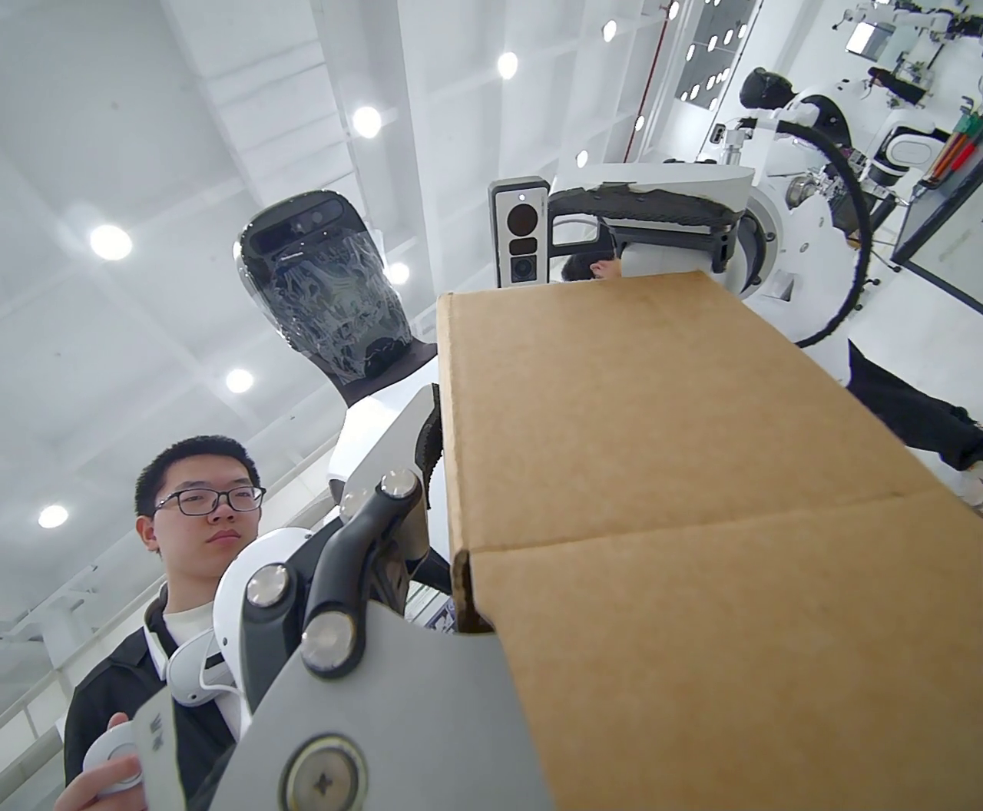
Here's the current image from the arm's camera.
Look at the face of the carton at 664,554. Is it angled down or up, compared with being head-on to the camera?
Up
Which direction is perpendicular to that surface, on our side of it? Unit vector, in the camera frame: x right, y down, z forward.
x=-0.03, y=-0.66, z=-0.75
